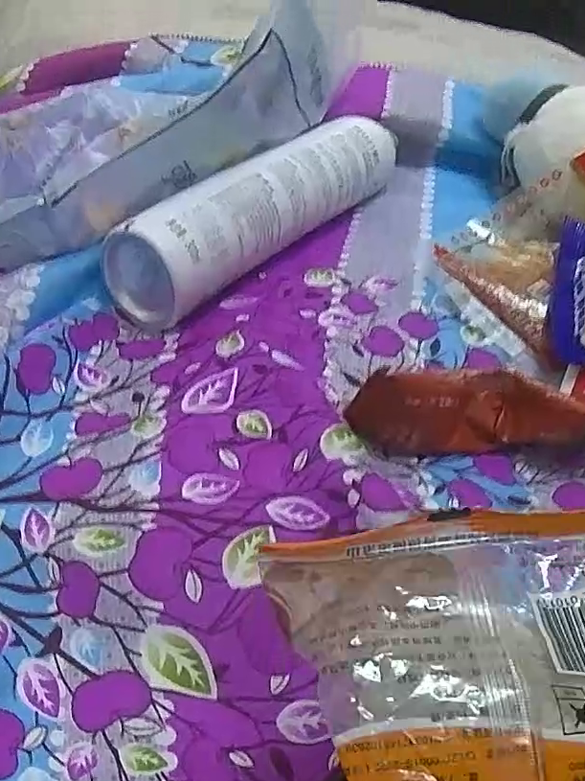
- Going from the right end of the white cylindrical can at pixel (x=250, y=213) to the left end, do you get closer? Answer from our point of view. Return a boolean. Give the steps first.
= Ends: left (x=114, y=301); right (x=394, y=138)
Axis, right to left (right, down, forward): [-0.59, 0.54, -0.59]
Result: True
